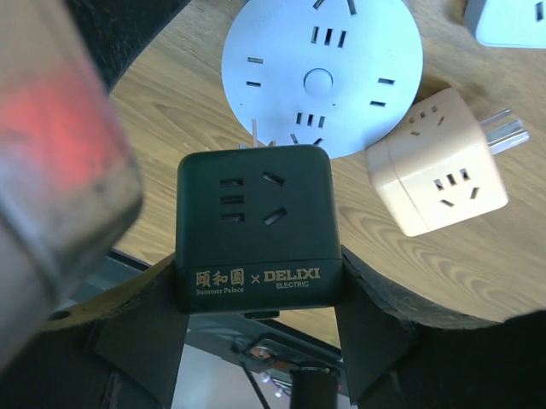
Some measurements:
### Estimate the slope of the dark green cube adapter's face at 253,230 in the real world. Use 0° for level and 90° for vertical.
58 degrees

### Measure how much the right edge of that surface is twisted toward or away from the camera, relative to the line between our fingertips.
toward the camera by 1 degree

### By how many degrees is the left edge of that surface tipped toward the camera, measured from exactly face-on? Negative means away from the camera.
-5

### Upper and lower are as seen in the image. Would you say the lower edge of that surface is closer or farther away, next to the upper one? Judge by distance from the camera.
closer

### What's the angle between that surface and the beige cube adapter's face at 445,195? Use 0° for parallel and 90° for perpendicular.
56 degrees

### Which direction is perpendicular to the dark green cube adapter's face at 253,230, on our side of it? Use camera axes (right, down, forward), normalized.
[-0.02, -0.27, -0.96]

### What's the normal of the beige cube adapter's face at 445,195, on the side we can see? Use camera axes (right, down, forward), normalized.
[-0.14, 0.64, -0.76]

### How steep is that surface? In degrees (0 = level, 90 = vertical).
2 degrees

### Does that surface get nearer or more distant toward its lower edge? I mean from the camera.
more distant

